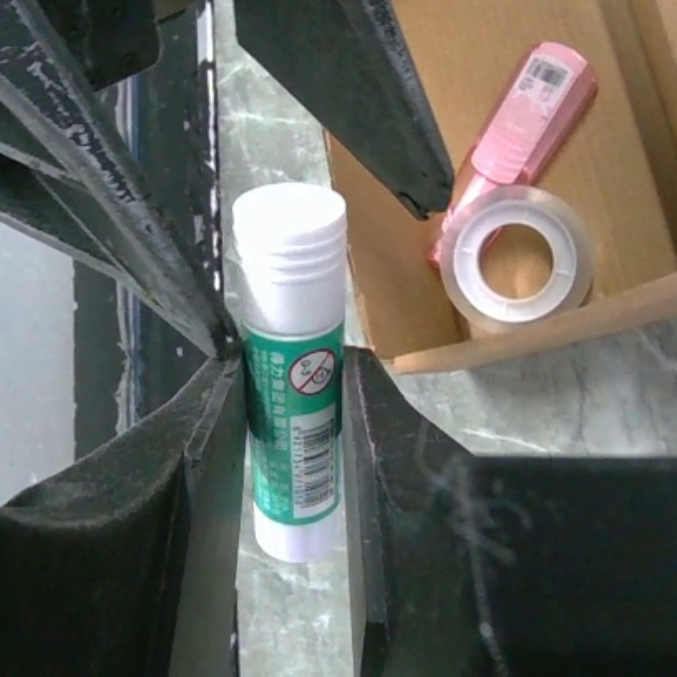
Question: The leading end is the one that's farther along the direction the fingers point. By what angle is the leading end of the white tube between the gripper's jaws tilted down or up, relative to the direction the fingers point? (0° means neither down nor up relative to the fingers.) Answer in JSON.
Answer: {"direction": "up", "degrees": 70}

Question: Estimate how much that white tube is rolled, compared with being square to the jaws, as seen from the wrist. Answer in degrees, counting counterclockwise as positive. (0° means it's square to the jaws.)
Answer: -2

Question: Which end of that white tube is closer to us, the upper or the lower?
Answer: Upper.

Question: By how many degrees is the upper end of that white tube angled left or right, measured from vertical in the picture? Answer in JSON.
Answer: {"direction": "none", "degrees": 0}

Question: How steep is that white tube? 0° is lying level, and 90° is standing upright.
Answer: 29 degrees.

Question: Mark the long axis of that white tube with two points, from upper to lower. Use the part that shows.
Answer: (295, 183) and (295, 562)

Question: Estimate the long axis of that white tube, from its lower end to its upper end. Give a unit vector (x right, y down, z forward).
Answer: (0.03, -0.82, -0.57)

